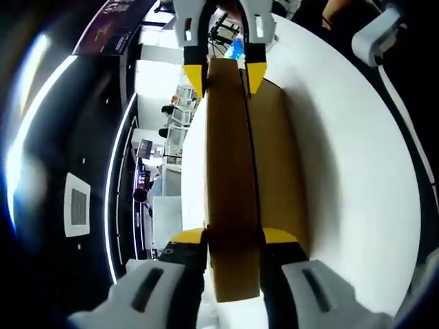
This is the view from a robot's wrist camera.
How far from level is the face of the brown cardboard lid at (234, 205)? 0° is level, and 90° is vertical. 65°.
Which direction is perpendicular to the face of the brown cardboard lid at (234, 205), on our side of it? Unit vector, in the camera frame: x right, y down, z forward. [-0.01, -0.28, -0.96]
